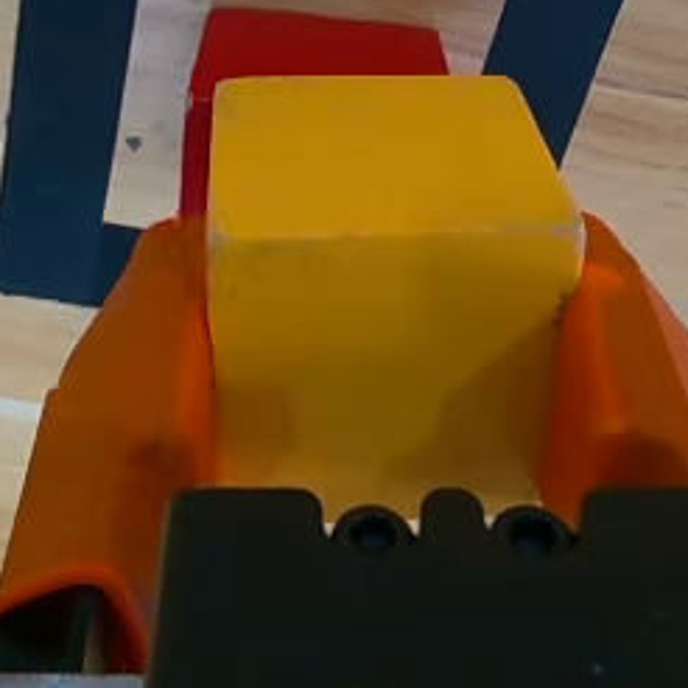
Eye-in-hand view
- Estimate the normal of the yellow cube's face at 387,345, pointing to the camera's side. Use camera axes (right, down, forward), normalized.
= (0.08, 0.57, -0.81)
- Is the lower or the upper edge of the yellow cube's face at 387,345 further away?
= lower
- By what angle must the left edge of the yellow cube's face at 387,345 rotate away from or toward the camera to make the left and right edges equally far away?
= turn it away from the camera by 8°
